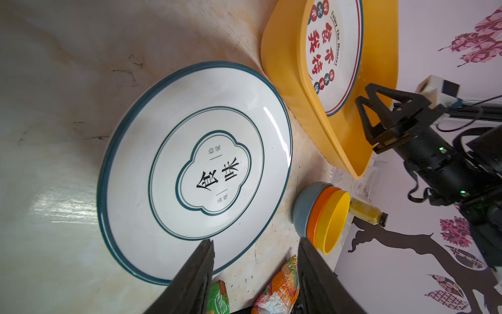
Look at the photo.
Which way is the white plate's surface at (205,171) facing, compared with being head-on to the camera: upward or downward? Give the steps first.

Normal (right, down, forward): [0.67, 0.25, -0.70]
Result: downward

